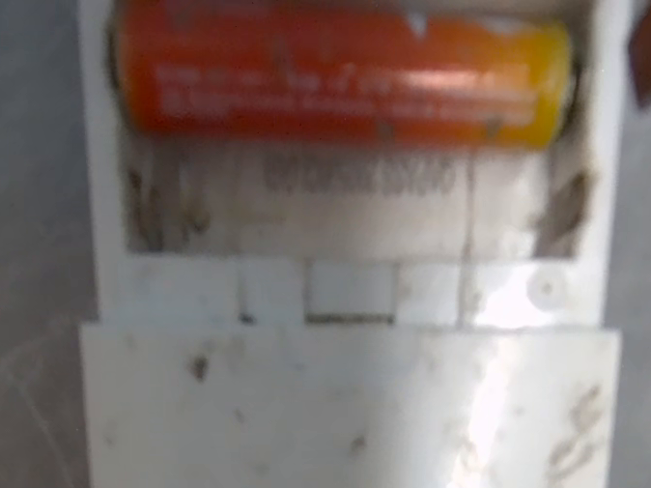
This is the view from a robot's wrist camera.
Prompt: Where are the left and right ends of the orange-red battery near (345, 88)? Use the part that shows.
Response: (116, 85) and (573, 91)

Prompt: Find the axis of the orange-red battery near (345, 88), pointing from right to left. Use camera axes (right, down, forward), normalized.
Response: x=-1.00, y=-0.01, z=0.02

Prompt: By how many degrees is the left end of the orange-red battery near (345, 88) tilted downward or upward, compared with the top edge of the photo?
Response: 1° upward

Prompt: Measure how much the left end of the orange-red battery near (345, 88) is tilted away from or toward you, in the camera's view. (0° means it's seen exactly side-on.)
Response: 0°

